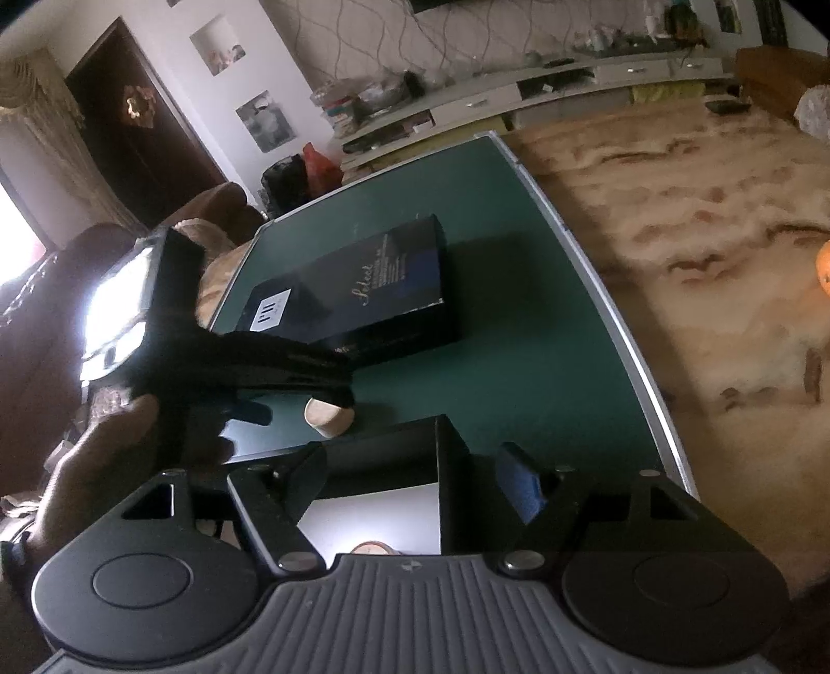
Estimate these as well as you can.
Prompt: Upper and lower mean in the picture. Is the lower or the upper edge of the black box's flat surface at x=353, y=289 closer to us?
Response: the lower edge

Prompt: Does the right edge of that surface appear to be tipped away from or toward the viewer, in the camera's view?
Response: toward

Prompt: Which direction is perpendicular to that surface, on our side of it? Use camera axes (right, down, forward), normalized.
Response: (-0.38, -0.65, -0.66)

